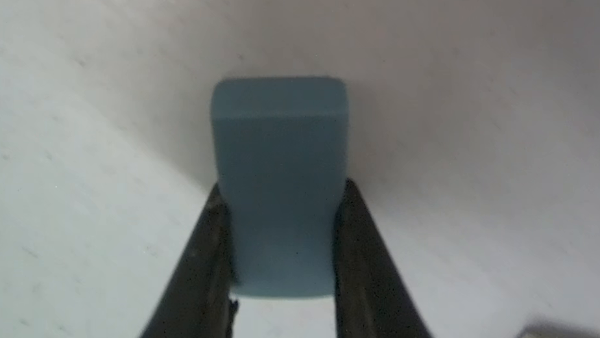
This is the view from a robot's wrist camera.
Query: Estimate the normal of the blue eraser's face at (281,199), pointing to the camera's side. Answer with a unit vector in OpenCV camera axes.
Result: [0.03, 0.68, -0.73]
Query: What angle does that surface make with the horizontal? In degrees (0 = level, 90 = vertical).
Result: 5°
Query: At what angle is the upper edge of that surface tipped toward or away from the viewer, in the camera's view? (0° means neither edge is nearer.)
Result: toward by 46°
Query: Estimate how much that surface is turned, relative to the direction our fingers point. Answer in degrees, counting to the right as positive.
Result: 0
